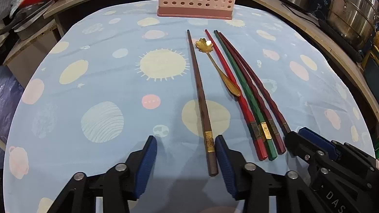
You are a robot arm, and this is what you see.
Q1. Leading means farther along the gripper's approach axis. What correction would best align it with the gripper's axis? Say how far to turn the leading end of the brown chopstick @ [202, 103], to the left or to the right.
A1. turn it right by 5°

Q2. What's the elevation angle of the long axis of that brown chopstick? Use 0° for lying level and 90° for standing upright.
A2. 1°

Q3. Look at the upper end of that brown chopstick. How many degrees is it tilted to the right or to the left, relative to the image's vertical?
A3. left by 10°

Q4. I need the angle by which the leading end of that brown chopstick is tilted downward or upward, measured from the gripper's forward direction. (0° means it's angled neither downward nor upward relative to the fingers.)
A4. up by 36°

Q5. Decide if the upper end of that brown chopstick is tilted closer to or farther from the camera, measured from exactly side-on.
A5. farther

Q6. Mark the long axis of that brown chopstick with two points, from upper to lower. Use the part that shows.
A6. [187, 30] and [214, 176]

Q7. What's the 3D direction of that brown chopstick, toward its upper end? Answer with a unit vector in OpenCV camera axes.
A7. [-0.09, -0.81, 0.58]

